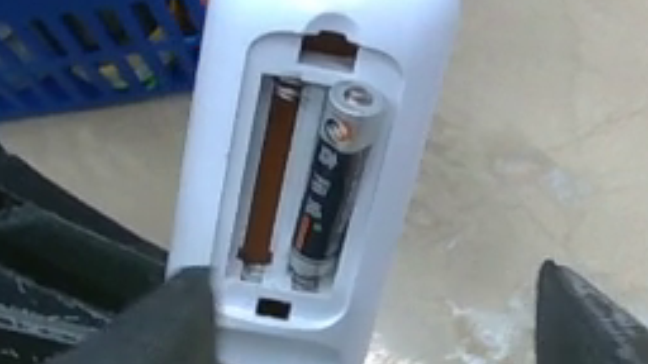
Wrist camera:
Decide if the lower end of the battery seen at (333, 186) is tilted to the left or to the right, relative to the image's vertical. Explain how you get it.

Ends: lower (304, 290); upper (363, 83)
Result: left

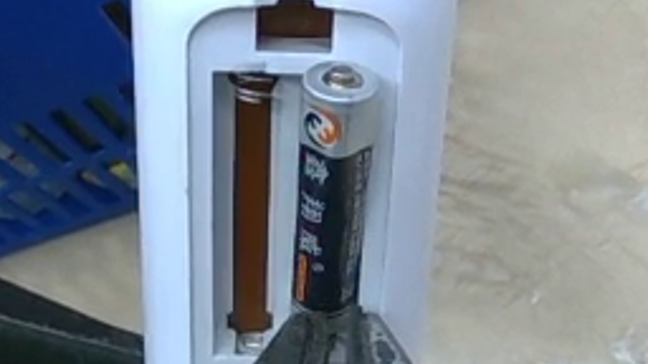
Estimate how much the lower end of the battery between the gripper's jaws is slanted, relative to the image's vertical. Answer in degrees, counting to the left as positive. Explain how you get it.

Ends: lower (321, 312); upper (342, 62)
Result: 5

